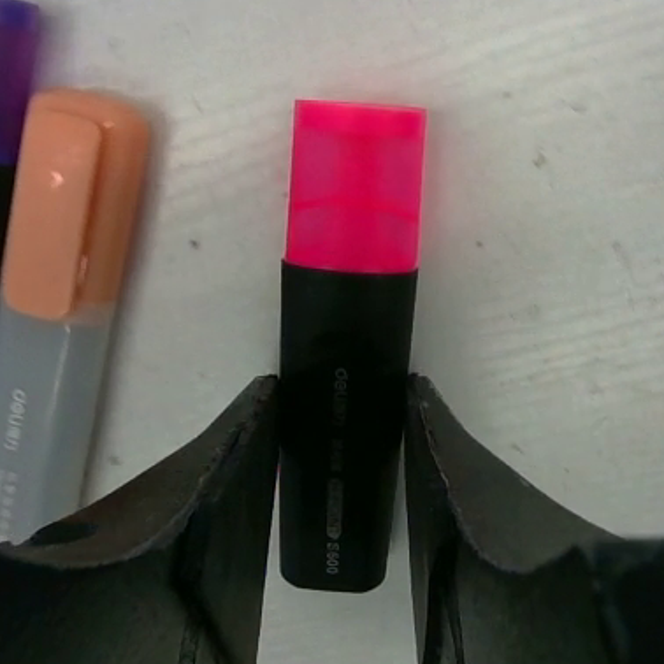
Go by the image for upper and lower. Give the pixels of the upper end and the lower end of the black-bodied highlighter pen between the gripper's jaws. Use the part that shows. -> <358, 104> and <333, 591>
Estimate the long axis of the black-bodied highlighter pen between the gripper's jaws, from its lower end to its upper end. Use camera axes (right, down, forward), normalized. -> x=0.04, y=-0.96, z=-0.29
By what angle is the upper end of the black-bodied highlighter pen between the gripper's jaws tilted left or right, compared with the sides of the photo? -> 3 deg right
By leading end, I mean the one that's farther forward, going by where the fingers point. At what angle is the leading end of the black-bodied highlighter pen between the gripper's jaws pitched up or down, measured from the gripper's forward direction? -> 53 deg up
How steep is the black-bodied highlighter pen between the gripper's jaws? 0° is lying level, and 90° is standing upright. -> 1 deg
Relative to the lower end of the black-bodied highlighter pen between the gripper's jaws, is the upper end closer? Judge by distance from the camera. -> yep
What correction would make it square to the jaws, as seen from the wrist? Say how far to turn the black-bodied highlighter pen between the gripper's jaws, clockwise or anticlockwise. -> turn it 4 deg anticlockwise
